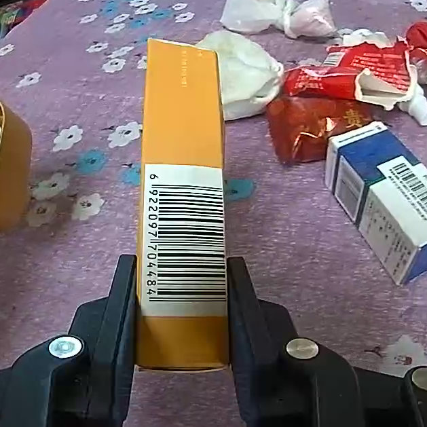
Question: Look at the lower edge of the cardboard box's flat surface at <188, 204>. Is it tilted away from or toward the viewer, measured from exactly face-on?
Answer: Toward the viewer

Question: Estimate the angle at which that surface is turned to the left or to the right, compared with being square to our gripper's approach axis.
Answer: 7 deg to the right

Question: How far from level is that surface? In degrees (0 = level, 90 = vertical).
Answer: 25 deg

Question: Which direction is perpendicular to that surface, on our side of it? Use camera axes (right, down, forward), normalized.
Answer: (0.18, -0.32, -0.93)

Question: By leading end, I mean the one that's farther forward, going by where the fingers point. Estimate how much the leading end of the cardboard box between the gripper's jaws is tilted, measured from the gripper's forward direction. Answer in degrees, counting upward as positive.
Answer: 49

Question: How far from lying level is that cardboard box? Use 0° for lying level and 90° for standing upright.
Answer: 19 deg

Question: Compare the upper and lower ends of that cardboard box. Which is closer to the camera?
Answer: The lower end

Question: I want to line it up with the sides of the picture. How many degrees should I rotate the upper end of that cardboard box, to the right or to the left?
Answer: Turn it 1 deg to the right

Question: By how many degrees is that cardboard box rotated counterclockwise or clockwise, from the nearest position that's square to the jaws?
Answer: 1 deg counterclockwise

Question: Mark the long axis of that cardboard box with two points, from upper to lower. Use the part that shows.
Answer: <180, 39> and <186, 369>

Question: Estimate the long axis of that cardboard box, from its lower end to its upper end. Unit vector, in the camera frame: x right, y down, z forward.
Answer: (-0.05, -0.95, 0.32)

